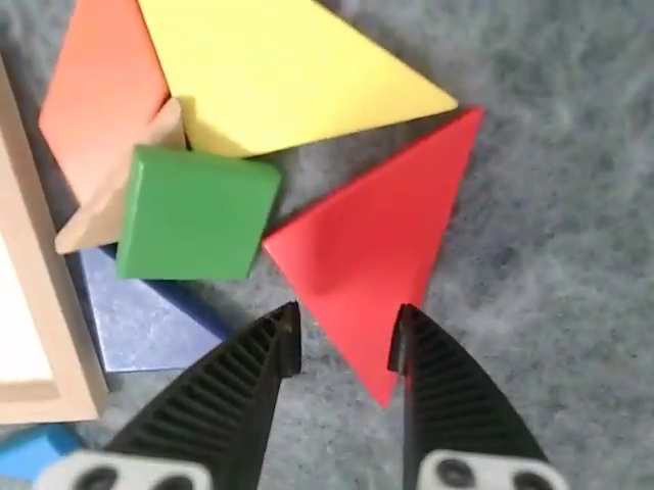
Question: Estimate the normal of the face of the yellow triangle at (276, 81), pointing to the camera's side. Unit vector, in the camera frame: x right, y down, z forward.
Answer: x=-0.01, y=0.41, z=-0.91

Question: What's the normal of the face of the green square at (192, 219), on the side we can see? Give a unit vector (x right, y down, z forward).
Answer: x=0.41, y=0.54, z=-0.74

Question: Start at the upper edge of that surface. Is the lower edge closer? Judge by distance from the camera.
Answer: no

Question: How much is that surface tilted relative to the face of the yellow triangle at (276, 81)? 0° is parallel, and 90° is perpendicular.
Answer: 27 degrees

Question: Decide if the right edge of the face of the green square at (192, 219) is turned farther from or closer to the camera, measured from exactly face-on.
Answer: farther from the camera

